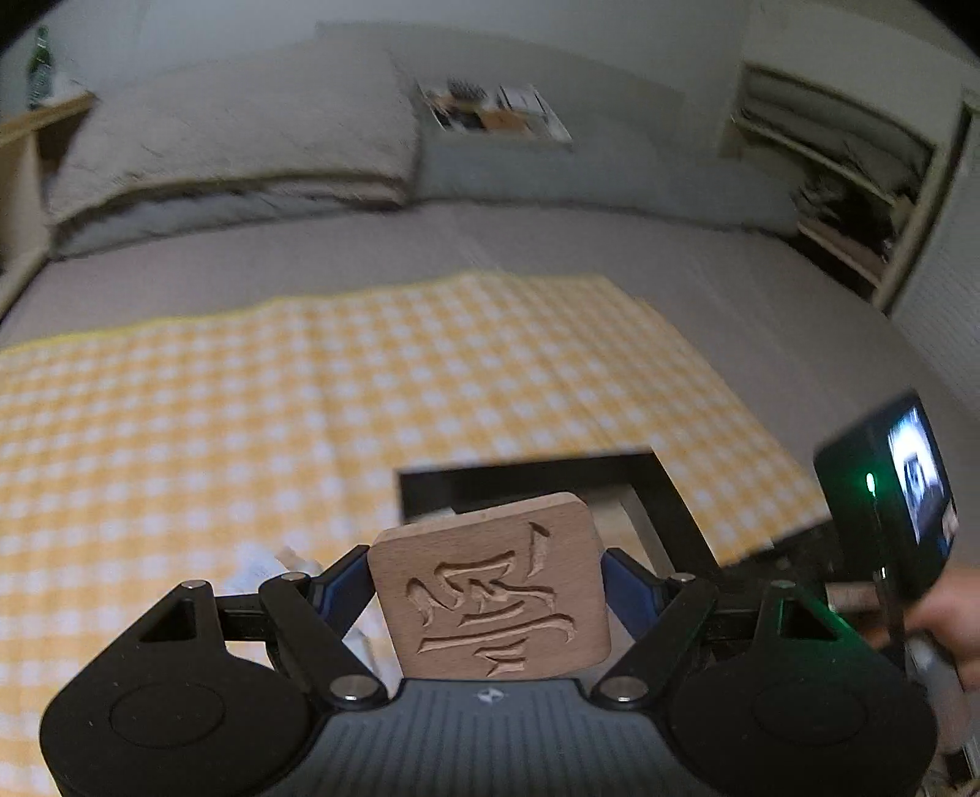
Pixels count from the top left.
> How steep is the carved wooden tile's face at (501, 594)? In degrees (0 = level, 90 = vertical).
42 degrees
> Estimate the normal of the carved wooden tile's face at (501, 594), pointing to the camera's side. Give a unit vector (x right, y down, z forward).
x=0.01, y=-0.12, z=-0.99
